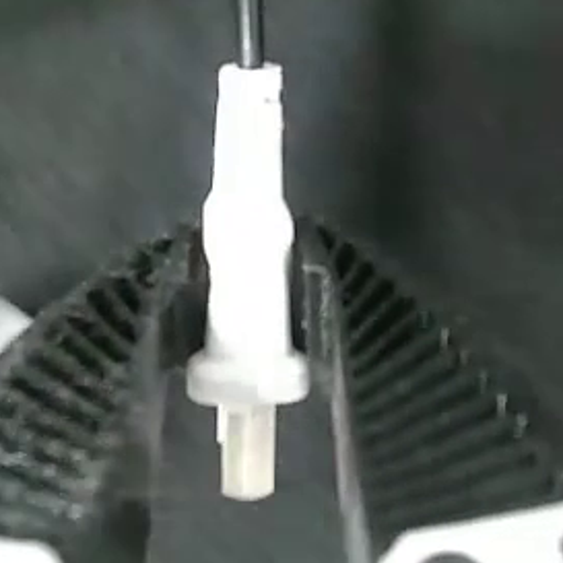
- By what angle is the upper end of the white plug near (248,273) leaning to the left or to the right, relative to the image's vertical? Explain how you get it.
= Ends: upper (247,64); lower (248,500)
Result: 0°.
